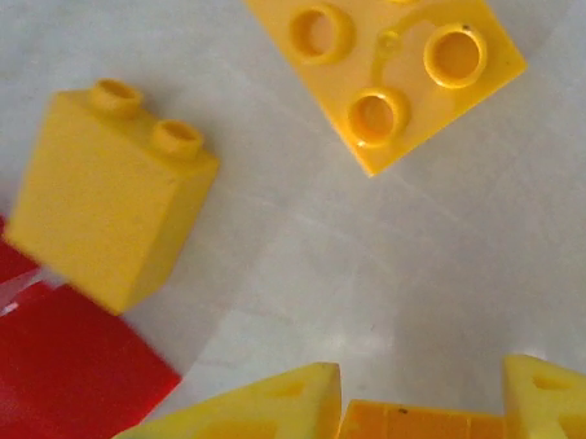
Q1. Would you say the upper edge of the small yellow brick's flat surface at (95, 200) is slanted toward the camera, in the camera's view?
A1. Yes.

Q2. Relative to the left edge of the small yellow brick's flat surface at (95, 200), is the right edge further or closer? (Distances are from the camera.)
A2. Closer.

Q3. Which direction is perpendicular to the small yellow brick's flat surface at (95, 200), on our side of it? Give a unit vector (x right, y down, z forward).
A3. (-0.38, 0.30, -0.88)

